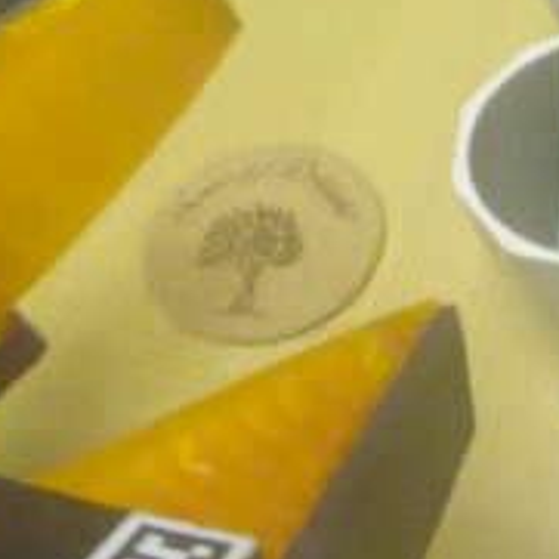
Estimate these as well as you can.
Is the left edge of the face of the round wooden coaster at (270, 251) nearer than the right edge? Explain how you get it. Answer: Normal (right, down, forward): (-0.38, -0.47, -0.80)
Result: no
